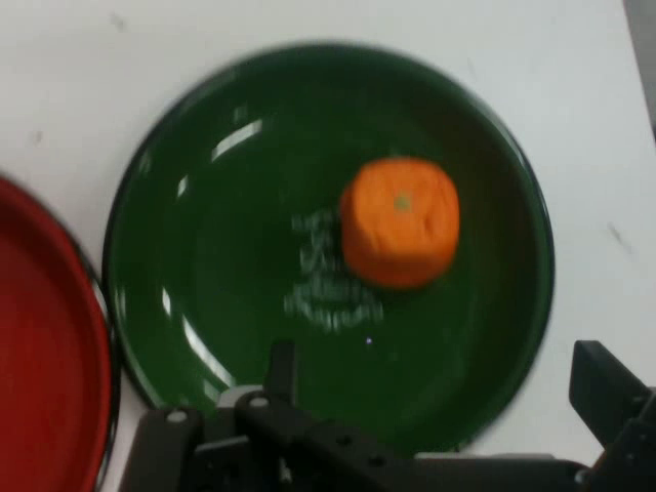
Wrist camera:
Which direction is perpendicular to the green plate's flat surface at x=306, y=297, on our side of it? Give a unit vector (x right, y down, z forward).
x=0.01, y=-0.14, z=-0.99
